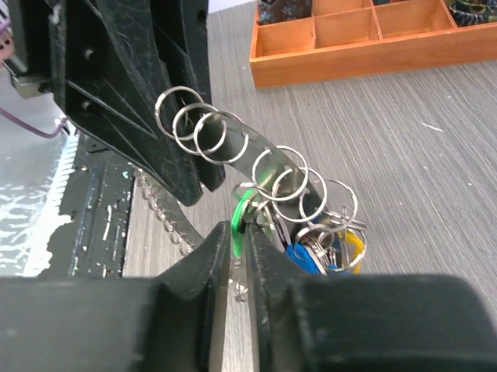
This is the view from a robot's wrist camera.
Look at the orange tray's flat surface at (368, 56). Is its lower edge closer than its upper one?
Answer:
no
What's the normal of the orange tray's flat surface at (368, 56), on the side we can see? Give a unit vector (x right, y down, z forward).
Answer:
[-0.06, 0.85, -0.53]
